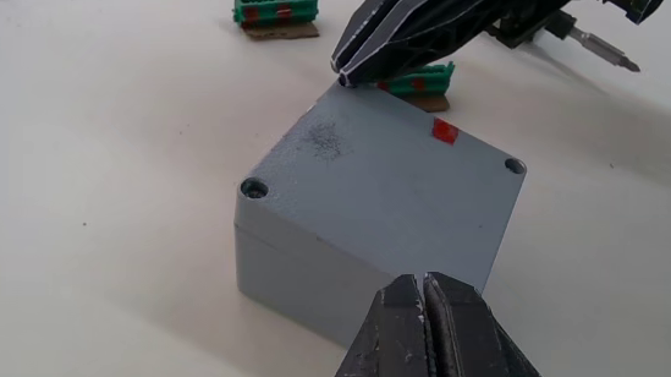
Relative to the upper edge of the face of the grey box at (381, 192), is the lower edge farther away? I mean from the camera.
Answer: no
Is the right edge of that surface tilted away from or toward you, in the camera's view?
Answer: away
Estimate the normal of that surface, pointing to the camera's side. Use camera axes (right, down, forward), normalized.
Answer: (0.17, -0.63, -0.76)
